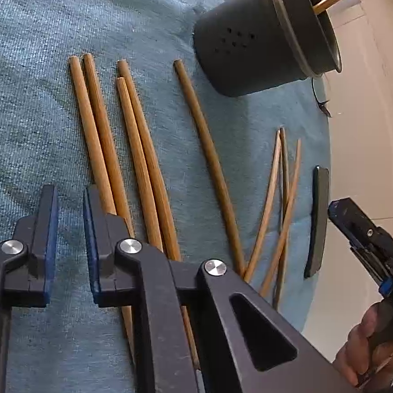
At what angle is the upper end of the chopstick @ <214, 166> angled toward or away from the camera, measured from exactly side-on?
19 deg toward.
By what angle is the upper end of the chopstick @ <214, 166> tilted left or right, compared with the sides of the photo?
17 deg left.
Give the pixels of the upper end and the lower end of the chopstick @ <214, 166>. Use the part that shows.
<175, 60> and <240, 275>
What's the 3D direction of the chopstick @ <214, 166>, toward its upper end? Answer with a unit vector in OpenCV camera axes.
x=-0.30, y=-0.89, z=-0.35
